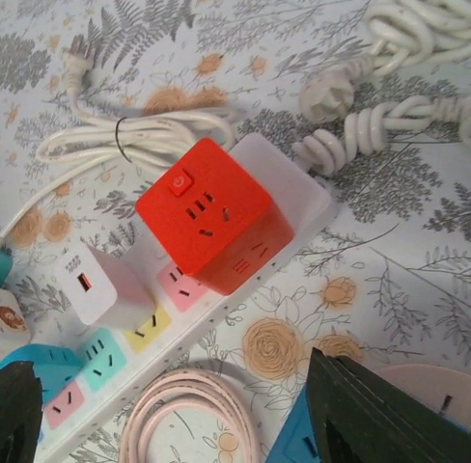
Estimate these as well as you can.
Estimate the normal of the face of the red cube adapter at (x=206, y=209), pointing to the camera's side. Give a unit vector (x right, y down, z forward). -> x=-0.29, y=-0.29, z=-0.91
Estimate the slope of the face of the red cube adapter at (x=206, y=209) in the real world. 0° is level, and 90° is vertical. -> 1°
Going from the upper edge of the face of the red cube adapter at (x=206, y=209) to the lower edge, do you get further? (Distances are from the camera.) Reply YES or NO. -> NO
